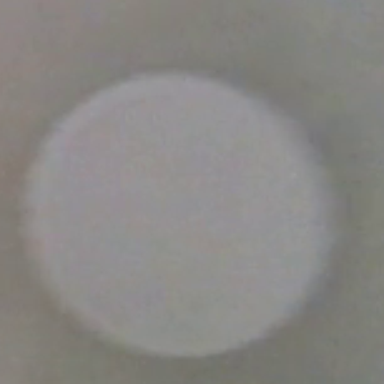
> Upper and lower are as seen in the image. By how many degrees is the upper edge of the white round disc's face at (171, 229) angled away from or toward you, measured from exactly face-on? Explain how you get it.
Normal (right, down, forward): (0.02, 0.17, -0.99)
Result: 12° toward
